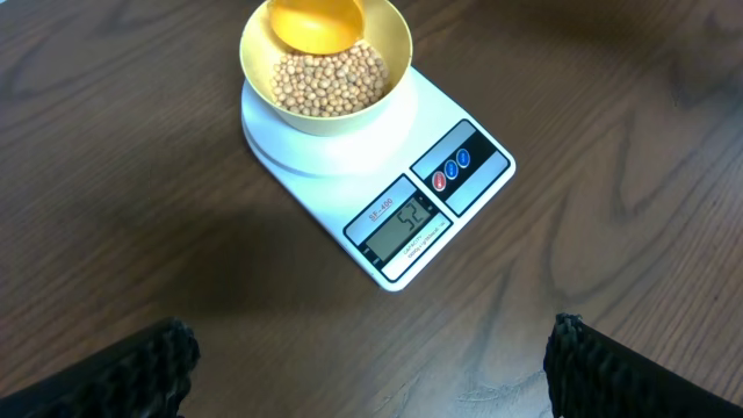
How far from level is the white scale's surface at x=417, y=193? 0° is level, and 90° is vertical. 6°
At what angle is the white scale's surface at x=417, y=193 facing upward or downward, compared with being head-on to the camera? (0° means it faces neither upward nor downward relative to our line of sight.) 18° upward
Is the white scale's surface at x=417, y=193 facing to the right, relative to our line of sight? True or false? true
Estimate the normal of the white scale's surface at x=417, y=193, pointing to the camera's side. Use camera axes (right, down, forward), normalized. (0.08, -0.26, -0.96)
